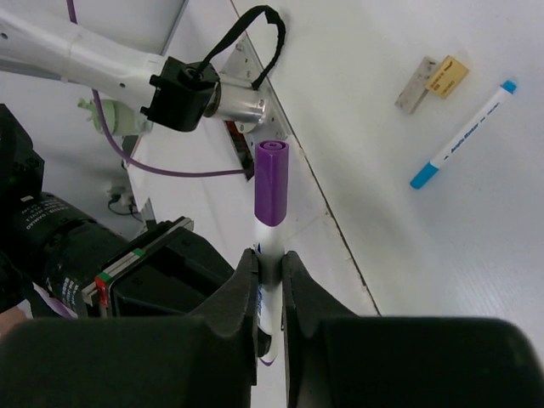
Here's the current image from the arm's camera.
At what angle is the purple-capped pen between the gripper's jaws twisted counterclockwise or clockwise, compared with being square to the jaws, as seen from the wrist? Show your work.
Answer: Ends: upper (270,141); lower (269,364)
Axis, lower to upper (right, down, forward): [0.01, -0.87, -0.49]
Fingers: [0.00, -0.75, 0.67]
Result: 1° CW
